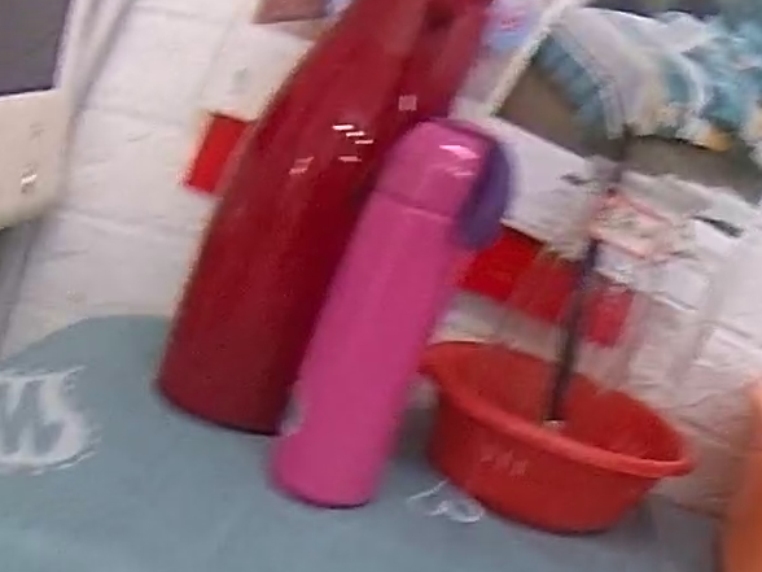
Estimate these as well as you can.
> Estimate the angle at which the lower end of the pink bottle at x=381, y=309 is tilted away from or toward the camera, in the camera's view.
14 degrees away from the camera
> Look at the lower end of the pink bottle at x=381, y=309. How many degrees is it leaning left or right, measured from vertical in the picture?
23 degrees left
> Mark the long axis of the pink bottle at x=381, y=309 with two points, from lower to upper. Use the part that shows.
x=311, y=502 and x=471, y=125
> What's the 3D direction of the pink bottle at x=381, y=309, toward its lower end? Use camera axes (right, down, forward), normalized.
(-0.34, 0.91, 0.22)
